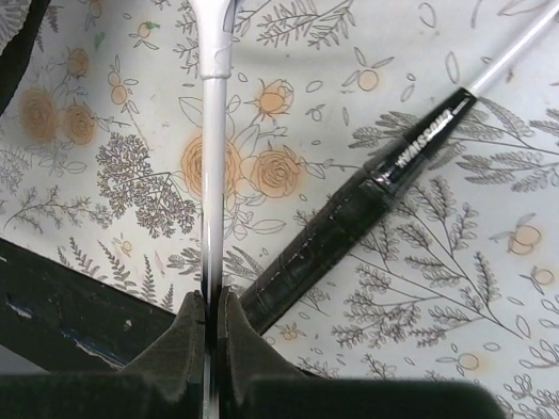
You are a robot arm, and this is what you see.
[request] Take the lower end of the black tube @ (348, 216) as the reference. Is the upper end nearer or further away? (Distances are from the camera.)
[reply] nearer
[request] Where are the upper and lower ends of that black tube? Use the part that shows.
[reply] (468, 91) and (247, 322)
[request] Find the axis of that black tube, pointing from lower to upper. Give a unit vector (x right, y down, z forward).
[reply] (0.60, -0.72, -0.36)
